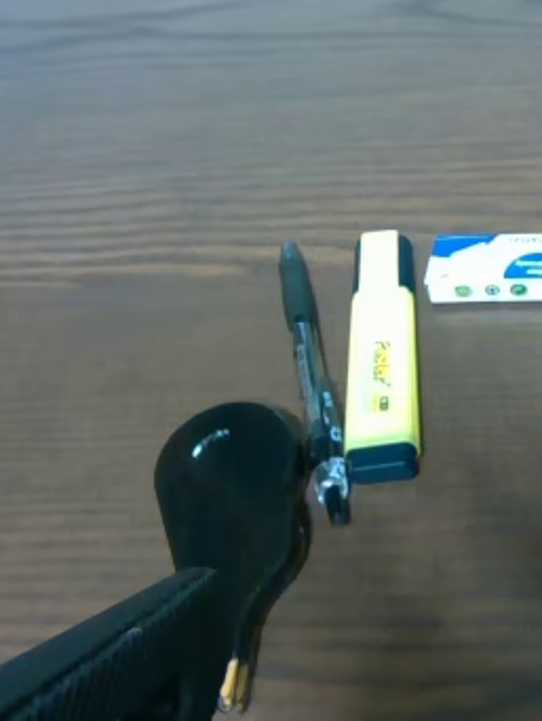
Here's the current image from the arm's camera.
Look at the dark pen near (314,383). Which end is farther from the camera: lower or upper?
Upper

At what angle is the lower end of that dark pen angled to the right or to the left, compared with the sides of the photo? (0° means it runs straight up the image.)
Right by 10°

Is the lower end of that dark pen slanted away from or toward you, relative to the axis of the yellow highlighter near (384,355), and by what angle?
Toward by 5°

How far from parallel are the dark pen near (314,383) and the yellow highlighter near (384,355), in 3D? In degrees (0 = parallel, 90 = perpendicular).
12°

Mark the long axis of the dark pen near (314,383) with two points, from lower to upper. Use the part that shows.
(340,524) and (289,241)

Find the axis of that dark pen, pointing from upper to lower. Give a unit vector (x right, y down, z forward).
x=0.09, y=0.72, z=-0.69

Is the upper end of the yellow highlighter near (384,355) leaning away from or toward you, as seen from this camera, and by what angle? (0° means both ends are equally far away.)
Away by 40°

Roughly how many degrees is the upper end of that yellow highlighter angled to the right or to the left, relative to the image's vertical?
Right by 1°

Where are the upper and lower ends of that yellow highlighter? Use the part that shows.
(385,230) and (383,481)

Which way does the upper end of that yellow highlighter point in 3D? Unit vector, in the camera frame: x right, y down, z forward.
x=0.10, y=-0.79, z=0.61

